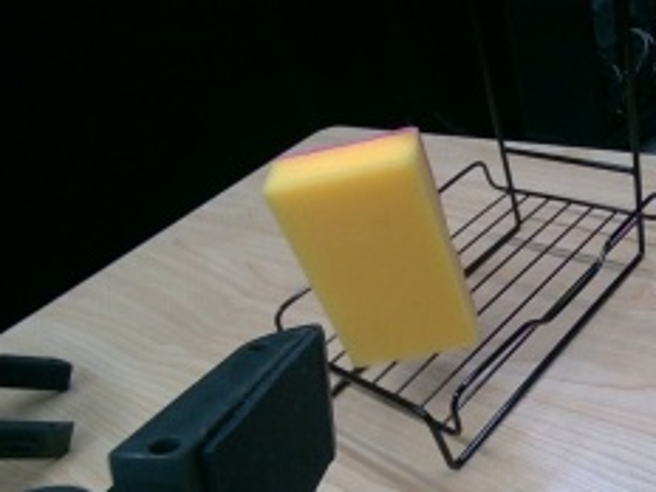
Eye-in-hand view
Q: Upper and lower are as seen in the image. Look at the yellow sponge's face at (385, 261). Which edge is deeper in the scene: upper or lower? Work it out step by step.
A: Normal (right, down, forward): x=-0.20, y=0.53, z=-0.83
Result: Lower.
